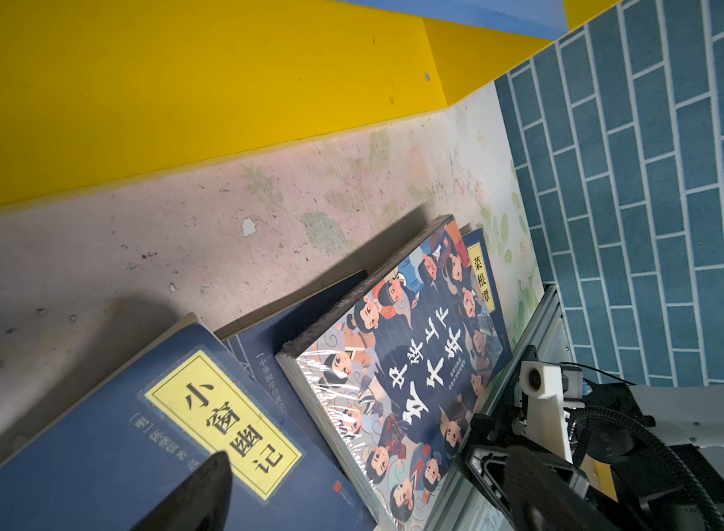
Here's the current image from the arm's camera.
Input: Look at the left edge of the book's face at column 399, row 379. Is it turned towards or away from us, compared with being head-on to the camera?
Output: Towards
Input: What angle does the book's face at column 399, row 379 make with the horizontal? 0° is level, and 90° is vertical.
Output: 4 degrees
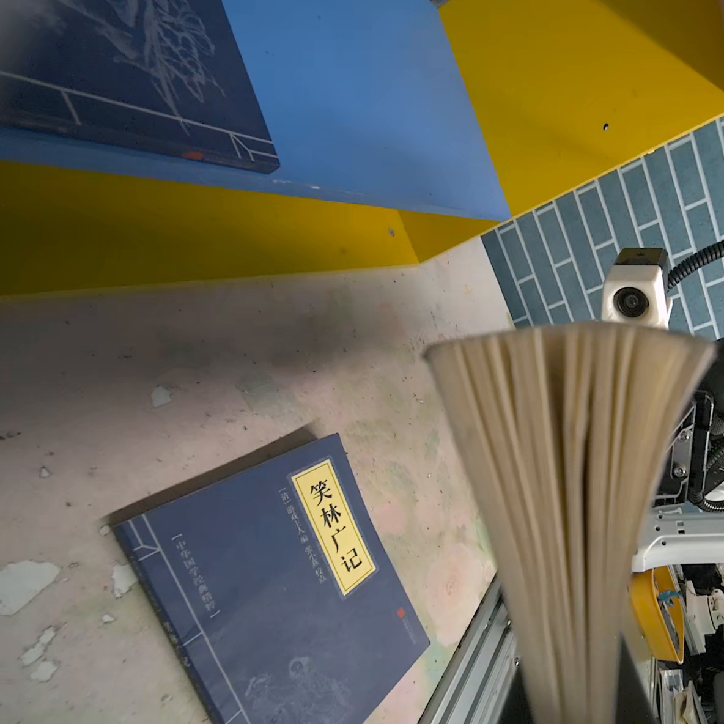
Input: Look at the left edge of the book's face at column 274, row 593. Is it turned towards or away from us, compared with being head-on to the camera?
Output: Towards
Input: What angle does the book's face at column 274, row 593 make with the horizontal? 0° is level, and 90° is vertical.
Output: 4 degrees
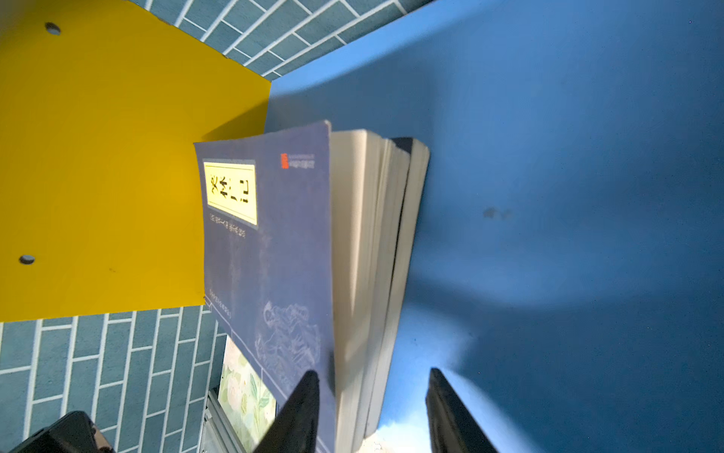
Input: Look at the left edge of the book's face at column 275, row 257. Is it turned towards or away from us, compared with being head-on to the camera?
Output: Away
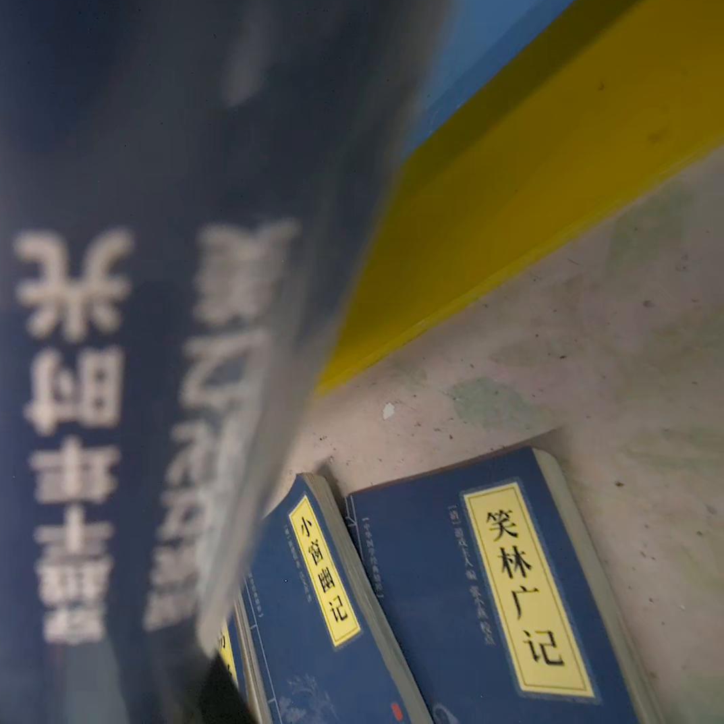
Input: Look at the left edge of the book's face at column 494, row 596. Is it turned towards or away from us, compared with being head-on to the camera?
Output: Away
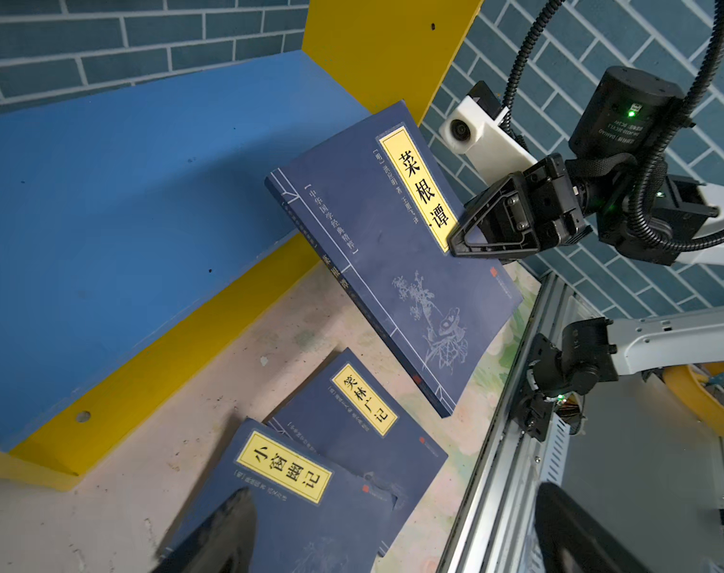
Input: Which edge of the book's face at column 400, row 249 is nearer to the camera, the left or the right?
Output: The left edge
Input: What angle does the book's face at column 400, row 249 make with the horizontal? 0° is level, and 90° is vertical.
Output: 17 degrees
